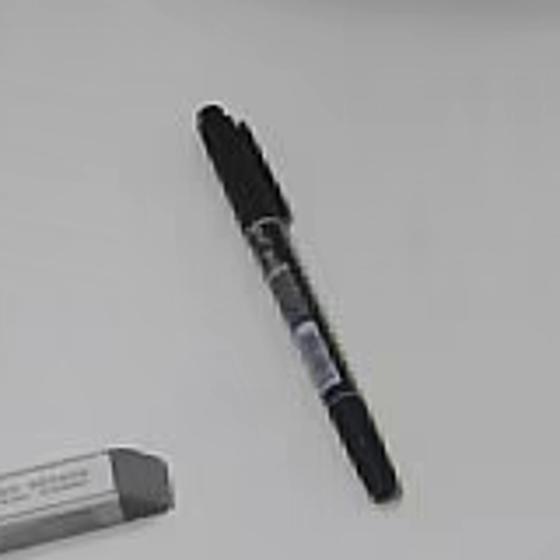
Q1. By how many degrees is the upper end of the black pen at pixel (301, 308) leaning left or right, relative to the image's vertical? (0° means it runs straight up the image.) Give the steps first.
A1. Ends: upper (213, 106); lower (386, 503)
Result: 24° left.

